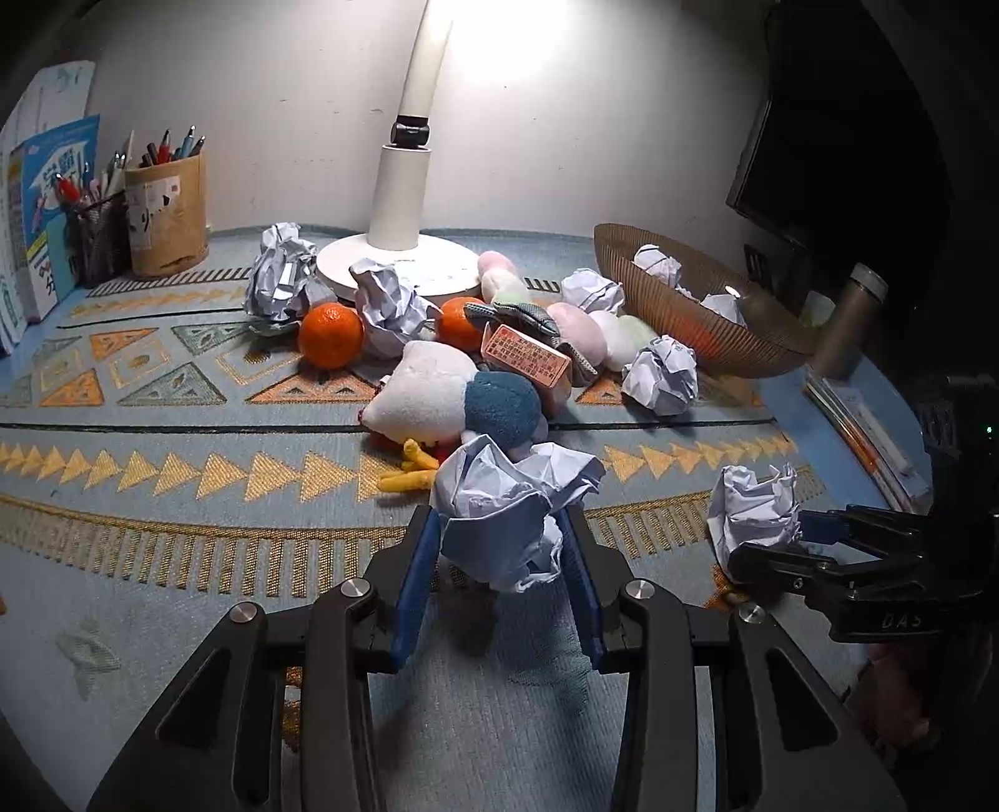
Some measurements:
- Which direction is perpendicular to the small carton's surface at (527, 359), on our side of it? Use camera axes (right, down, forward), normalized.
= x=-0.17, y=-0.26, z=-0.95
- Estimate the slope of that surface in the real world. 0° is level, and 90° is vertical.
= 41 degrees.
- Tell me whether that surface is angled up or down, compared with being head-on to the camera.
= Up.
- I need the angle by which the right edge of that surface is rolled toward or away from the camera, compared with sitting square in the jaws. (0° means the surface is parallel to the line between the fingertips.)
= 11 degrees toward the camera.
